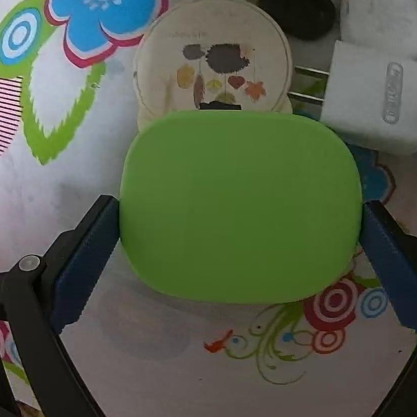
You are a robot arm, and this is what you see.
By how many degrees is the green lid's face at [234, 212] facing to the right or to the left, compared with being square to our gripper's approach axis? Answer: To the left by 2 degrees
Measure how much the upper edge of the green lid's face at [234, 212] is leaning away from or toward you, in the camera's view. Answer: Toward me by 3 degrees
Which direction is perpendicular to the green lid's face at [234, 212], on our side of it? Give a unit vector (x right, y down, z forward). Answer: x=-0.11, y=0.04, z=-0.99
